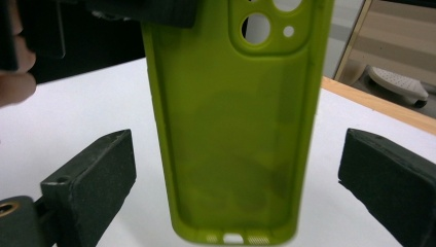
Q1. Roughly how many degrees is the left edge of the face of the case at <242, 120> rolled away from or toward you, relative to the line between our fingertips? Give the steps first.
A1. Normal (right, down, forward): [-0.06, 0.39, -0.92]
Line between the fingertips: [1.00, 0.01, 0.01]
Result: 3° away

